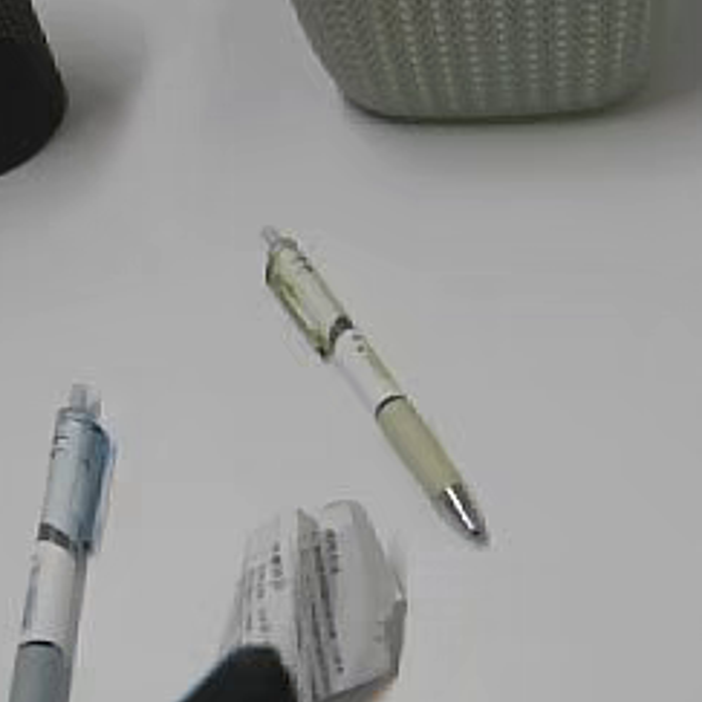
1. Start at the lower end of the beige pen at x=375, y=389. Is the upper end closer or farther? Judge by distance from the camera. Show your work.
Ends: upper x=259, y=233; lower x=487, y=539
Axis, lower to upper (right, down, forward): (-0.44, -0.60, 0.66)
Result: Farther.
